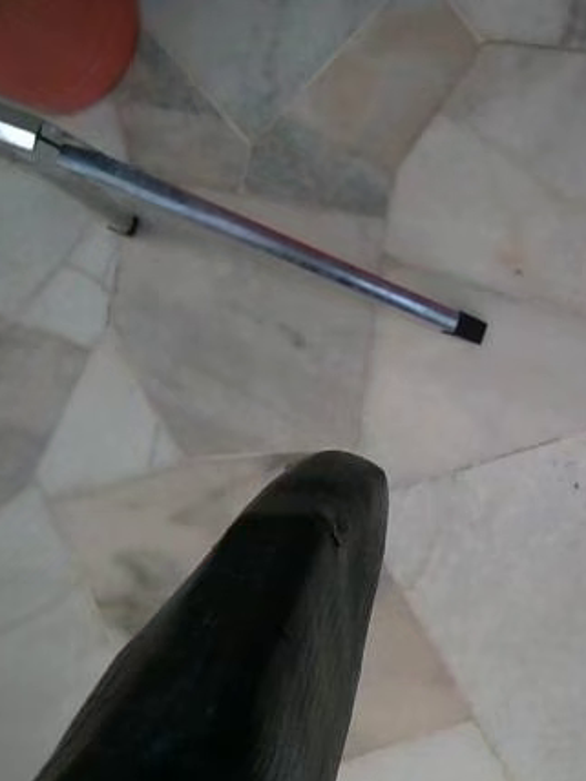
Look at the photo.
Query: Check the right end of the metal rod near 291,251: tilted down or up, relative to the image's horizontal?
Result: Down
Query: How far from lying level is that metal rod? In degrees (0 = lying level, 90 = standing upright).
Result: 57°
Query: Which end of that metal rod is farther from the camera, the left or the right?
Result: Right
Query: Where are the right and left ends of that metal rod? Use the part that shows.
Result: 484,334 and 52,148
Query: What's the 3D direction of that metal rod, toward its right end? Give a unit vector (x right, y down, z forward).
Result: [0.86, 0.25, 0.44]
